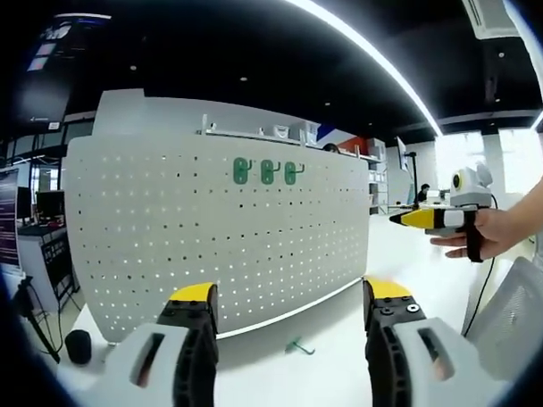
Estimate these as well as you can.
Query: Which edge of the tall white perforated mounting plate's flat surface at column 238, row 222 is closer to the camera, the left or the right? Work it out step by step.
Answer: Normal (right, down, forward): (0.50, 0.04, -0.87)
Result: Left
